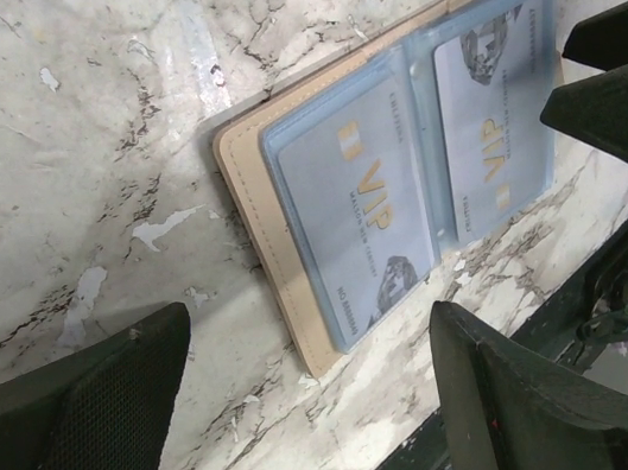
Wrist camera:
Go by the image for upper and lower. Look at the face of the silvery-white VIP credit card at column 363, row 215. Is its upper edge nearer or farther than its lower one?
Nearer

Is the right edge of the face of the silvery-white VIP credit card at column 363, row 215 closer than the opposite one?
No

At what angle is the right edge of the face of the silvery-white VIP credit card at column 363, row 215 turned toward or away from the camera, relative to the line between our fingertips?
Away by 40 degrees

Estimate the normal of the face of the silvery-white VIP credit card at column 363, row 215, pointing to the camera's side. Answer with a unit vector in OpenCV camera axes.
[0.63, 0.29, -0.72]

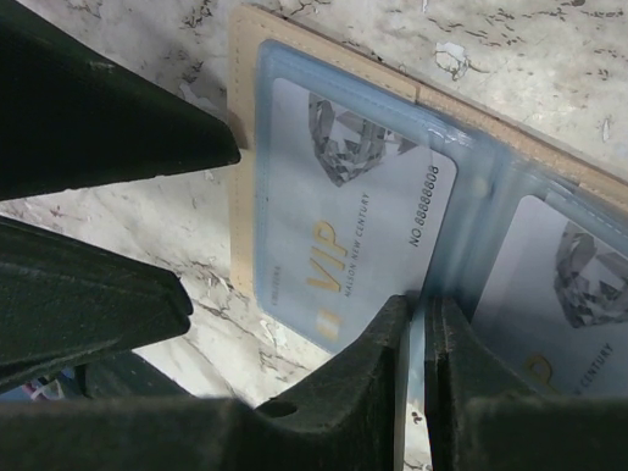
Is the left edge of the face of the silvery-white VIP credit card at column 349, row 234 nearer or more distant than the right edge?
More distant

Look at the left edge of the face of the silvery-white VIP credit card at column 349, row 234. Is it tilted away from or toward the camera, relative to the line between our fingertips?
Away

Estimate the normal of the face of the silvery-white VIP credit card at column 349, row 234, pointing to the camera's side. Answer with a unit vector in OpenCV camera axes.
[-0.64, 0.41, -0.65]

